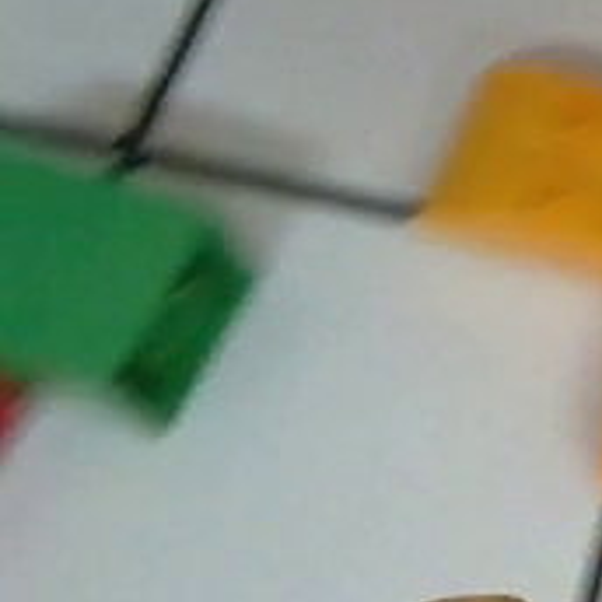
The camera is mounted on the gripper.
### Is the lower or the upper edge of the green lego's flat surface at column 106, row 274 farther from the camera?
the upper edge

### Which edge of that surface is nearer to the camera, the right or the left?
the right edge

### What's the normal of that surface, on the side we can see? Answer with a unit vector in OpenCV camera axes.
x=-0.21, y=-0.29, z=-0.93

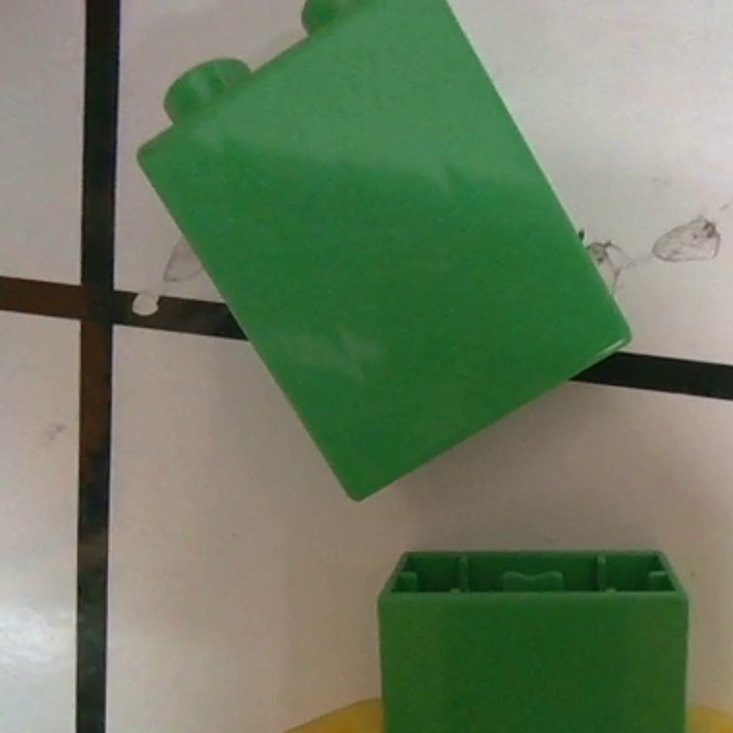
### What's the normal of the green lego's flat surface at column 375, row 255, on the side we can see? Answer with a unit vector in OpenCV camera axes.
x=-0.20, y=-0.01, z=-0.98

